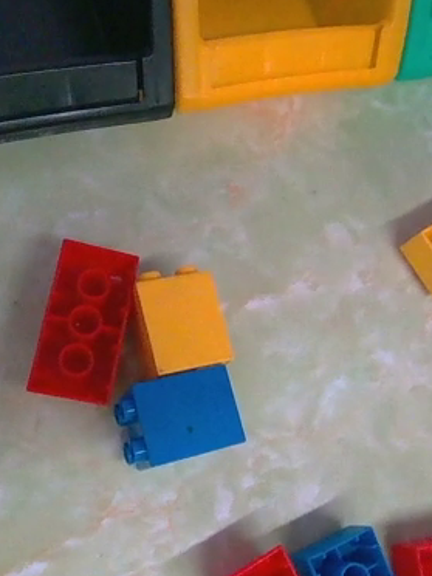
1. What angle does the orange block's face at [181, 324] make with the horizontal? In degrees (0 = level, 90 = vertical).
1 degree
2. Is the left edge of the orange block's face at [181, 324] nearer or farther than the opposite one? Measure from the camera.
Nearer
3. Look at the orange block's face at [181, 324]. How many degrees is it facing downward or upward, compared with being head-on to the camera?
Upward by 17 degrees
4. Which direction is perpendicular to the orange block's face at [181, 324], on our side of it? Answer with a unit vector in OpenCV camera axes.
(0.27, -0.35, -0.90)
